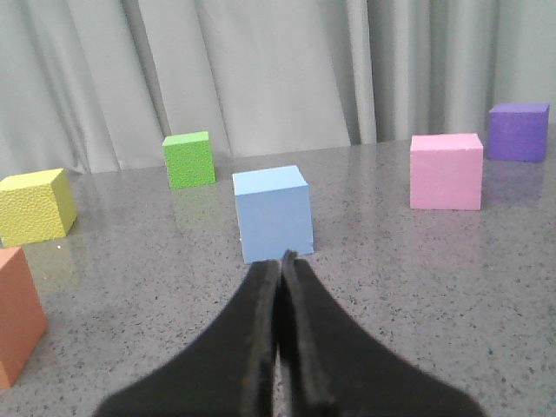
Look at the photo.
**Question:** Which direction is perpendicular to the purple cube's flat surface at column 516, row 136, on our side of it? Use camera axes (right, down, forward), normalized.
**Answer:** x=-0.58, y=0.36, z=-0.73

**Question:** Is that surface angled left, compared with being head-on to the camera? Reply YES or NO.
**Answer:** YES

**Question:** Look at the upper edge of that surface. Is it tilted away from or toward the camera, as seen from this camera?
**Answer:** Toward.

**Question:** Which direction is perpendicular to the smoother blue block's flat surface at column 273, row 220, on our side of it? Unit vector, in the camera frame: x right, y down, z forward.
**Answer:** x=0.12, y=0.35, z=-0.93

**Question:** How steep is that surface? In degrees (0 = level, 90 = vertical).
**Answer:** 90 deg.

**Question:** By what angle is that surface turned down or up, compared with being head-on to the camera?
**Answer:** 22 deg down.

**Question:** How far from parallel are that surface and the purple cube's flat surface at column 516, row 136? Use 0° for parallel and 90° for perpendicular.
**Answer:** 43 deg.

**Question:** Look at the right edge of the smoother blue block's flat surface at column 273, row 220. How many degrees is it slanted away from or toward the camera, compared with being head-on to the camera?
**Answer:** 7 deg away.

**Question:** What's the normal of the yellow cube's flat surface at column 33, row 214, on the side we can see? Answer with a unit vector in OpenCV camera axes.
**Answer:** x=0.25, y=0.34, z=-0.91

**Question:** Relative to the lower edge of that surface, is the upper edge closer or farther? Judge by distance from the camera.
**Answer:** Closer.

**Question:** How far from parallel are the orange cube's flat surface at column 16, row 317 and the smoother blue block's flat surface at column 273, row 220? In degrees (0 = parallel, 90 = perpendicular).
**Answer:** 89 deg.

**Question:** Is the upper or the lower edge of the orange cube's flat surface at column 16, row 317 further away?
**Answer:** Upper.

